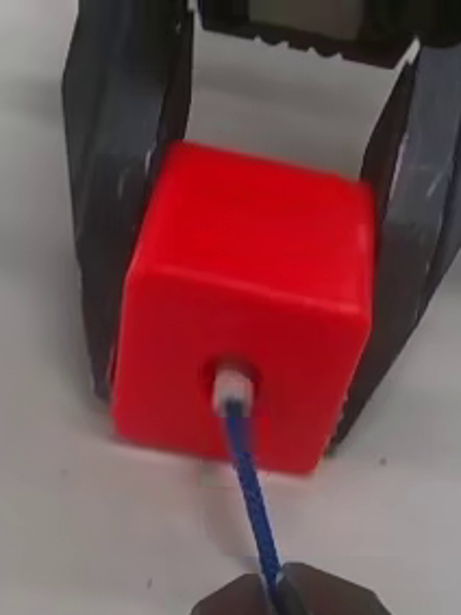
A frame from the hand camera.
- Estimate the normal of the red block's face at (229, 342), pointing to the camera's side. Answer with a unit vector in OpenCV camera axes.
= x=-0.13, y=0.55, z=-0.83
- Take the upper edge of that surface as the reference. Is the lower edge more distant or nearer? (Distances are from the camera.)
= More distant.
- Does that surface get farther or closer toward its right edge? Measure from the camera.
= Closer.
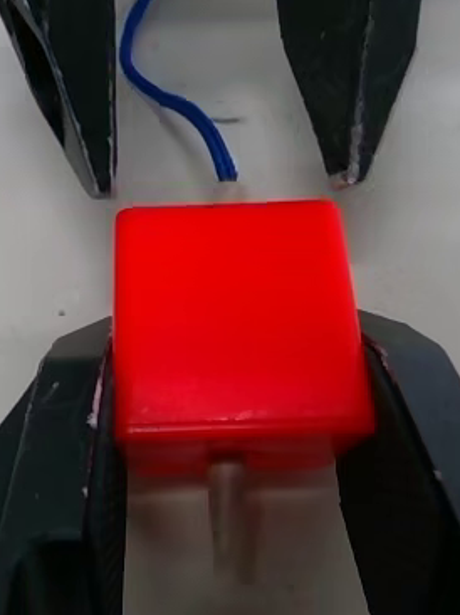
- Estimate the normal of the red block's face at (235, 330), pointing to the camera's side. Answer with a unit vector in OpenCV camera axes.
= x=0.03, y=-0.45, z=-0.89
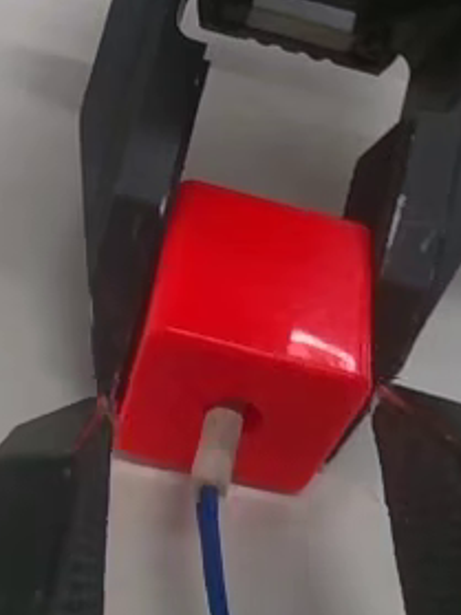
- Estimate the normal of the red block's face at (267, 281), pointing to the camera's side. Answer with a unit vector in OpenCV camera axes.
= x=0.21, y=-0.61, z=-0.76
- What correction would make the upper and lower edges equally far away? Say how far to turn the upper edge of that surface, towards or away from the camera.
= Turn it towards the camera by 41°.
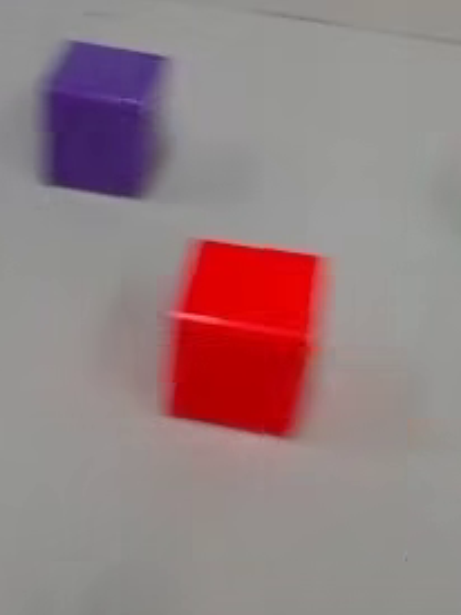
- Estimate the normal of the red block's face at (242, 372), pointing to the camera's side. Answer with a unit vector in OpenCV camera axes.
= x=-0.12, y=0.45, z=-0.89
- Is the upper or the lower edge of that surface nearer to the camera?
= Upper.
